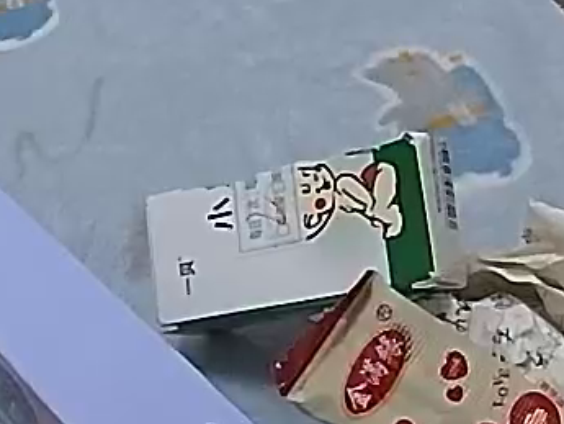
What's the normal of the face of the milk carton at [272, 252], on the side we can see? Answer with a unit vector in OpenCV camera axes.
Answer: (-0.41, -0.19, -0.89)
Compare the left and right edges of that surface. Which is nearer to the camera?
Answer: The right edge.
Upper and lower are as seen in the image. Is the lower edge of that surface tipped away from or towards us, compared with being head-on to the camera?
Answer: Towards us.
